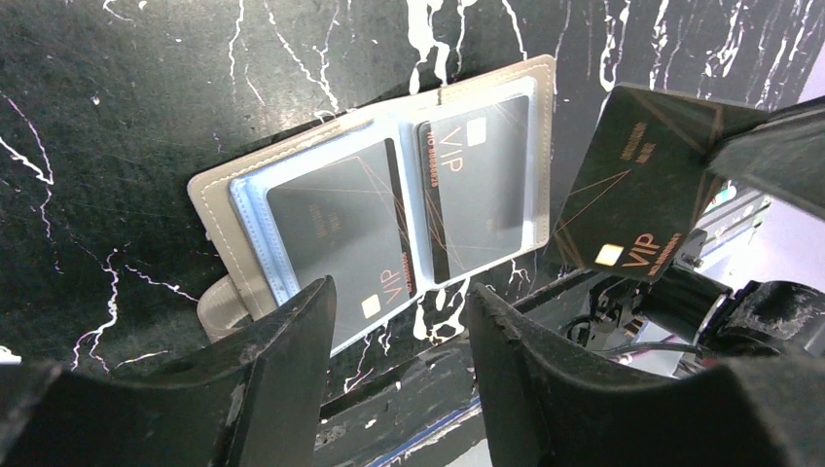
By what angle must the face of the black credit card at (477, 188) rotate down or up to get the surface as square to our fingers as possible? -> Turn it 17 degrees down.
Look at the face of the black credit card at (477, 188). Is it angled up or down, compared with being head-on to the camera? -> Down.
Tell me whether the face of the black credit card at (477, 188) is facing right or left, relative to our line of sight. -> Right.
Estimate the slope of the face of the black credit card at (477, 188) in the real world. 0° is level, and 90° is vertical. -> 9 degrees.
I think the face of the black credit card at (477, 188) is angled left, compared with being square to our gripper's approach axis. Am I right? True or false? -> False.
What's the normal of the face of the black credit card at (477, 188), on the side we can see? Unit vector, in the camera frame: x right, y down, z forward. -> [0.45, 0.49, -0.75]
